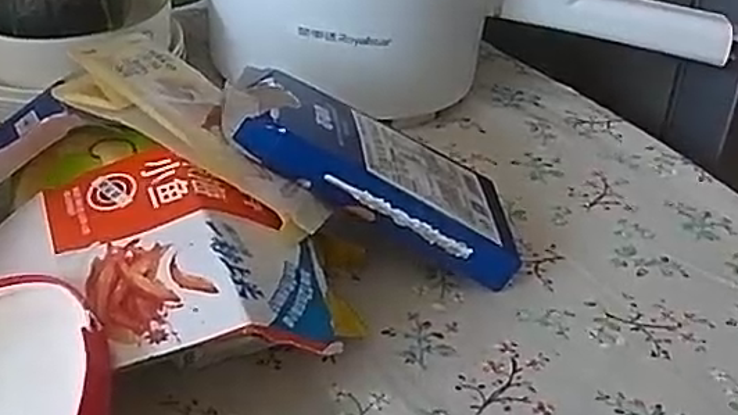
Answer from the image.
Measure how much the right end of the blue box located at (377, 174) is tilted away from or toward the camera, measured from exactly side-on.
20 deg away from the camera
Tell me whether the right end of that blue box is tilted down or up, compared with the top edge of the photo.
down
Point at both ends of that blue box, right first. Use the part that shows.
(523, 260) and (228, 92)
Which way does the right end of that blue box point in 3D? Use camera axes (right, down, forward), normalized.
[0.82, 0.45, 0.34]
